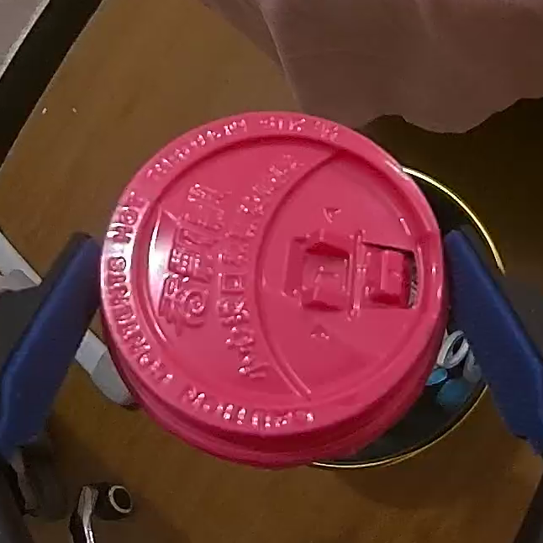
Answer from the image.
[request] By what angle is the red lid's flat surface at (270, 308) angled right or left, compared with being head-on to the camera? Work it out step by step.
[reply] Normal (right, down, forward): (0.02, -0.44, -0.90)
Result: 1 degree right
